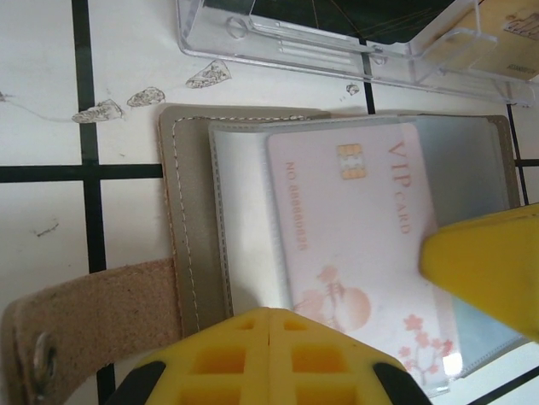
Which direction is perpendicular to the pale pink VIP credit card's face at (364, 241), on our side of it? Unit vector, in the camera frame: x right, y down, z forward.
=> [0.38, -0.15, -0.91]
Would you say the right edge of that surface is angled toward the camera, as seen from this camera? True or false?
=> false
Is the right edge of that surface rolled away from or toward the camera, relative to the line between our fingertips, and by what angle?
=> away by 22°
